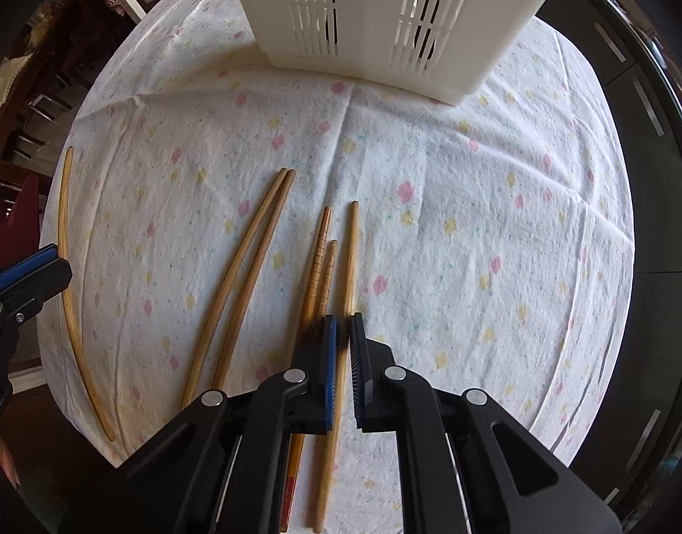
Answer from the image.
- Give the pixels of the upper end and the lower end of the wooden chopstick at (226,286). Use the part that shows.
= (285,168) and (183,409)
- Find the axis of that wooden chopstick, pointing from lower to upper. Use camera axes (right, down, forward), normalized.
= (0.45, -0.90, 0.00)
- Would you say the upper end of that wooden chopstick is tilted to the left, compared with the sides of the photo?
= No
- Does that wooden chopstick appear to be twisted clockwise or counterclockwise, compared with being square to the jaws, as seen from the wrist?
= CW
